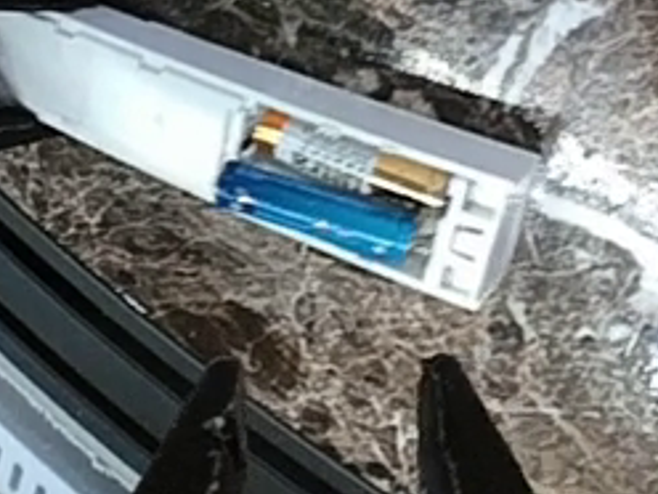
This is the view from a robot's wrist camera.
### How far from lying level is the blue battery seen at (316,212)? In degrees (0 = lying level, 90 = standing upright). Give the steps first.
Ends: right (413,244); left (219,177)
Axis, left to right (right, down, forward): x=0.91, y=0.32, z=-0.25
Up: x=-0.45, y=0.38, z=-0.81
Result: 5°

